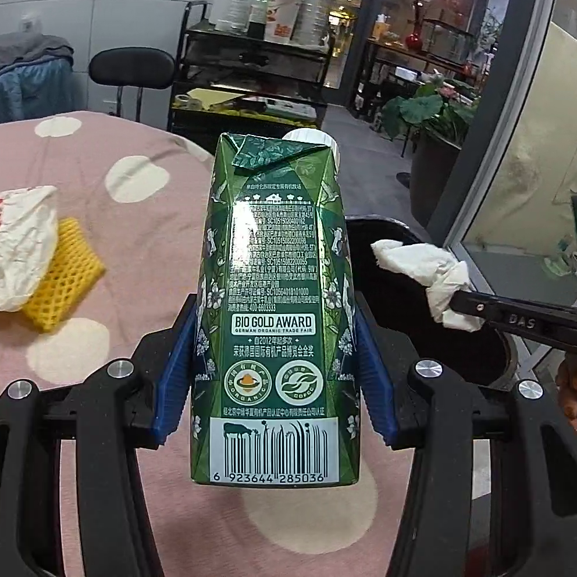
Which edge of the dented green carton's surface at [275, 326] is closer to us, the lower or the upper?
Lower
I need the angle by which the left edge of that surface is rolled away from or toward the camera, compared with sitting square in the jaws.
Away by 1 degree
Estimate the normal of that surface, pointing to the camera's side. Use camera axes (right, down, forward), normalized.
x=0.03, y=-0.33, z=-0.94
